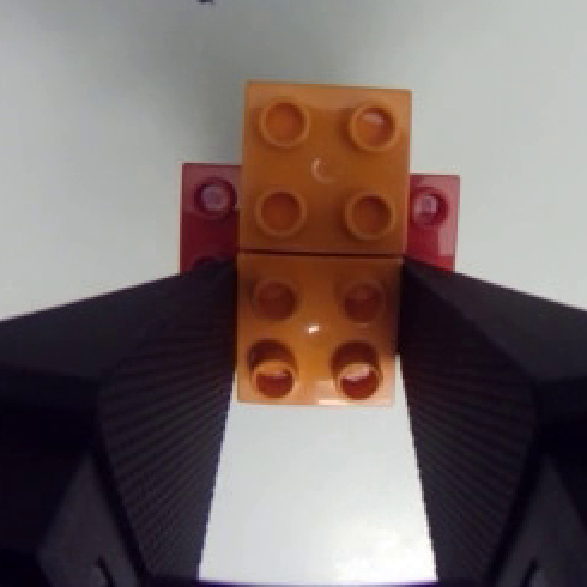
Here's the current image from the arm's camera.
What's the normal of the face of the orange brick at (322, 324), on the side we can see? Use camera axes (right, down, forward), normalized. [-0.06, 0.25, -0.97]
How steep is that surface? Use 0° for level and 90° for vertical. 9°.
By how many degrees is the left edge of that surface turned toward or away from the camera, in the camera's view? Away by 1°.
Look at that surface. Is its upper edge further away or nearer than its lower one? Nearer.
